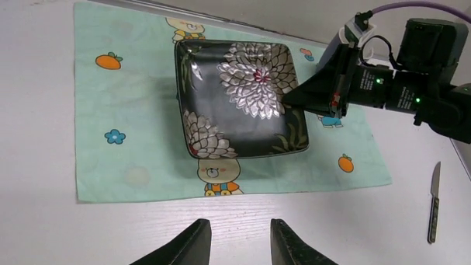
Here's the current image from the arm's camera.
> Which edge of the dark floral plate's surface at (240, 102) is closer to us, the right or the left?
Left
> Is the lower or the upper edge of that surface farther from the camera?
Upper
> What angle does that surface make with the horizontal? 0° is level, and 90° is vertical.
15 degrees
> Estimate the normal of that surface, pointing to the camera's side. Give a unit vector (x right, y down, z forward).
x=0.28, y=-0.33, z=-0.90
